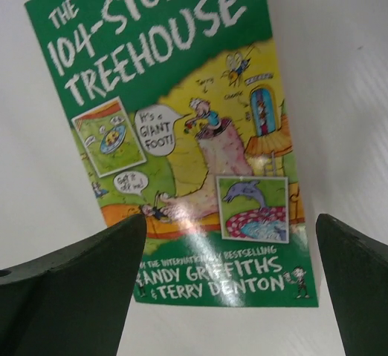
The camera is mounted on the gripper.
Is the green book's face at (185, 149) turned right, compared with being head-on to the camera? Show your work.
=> Normal (right, down, forward): x=-0.40, y=0.31, z=-0.86
Result: No.
